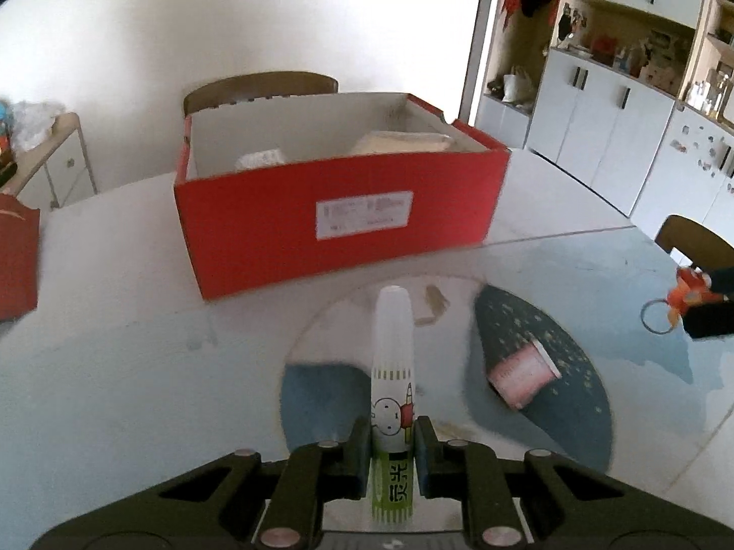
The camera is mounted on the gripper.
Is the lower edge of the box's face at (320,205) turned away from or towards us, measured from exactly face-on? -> Away from us
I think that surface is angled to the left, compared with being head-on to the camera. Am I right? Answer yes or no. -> No
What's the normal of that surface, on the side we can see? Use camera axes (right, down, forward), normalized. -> (0.36, 0.65, -0.67)
